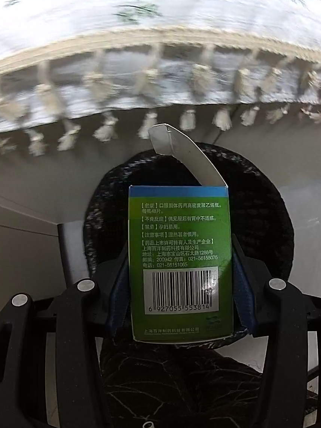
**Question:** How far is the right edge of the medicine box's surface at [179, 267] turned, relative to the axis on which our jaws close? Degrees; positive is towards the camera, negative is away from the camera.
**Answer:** -5

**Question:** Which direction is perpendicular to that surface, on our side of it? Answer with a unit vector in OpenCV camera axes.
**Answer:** [0.03, -0.17, -0.98]

